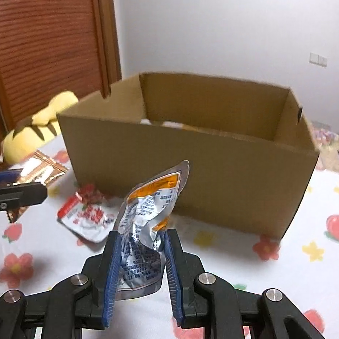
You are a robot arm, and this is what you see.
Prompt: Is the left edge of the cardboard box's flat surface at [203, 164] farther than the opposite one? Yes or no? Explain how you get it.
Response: Normal (right, down, forward): x=-0.37, y=0.59, z=-0.72
Result: yes

